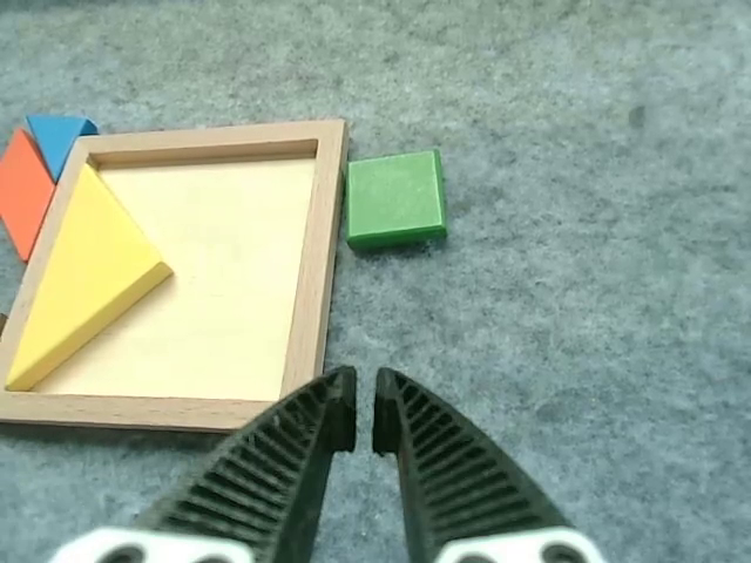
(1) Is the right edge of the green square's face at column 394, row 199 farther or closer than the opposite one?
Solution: closer
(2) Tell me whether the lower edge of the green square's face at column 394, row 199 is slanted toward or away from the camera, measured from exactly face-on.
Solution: toward the camera
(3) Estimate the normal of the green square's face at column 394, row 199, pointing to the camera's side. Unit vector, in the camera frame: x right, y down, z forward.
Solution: x=-0.21, y=-0.41, z=-0.89
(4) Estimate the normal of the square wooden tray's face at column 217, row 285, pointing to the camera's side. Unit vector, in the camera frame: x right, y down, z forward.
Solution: x=-0.19, y=-0.42, z=-0.89
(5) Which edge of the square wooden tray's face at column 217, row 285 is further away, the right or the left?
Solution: the left edge
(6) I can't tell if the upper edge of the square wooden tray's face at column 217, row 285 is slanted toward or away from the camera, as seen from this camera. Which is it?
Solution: away from the camera
